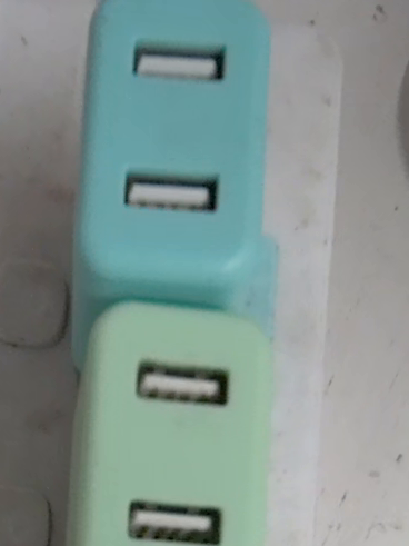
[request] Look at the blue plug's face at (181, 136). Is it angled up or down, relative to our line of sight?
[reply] up
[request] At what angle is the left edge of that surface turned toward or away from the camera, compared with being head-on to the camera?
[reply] 7° toward the camera
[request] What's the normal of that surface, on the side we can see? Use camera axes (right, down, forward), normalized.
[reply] (0.13, -0.47, -0.87)
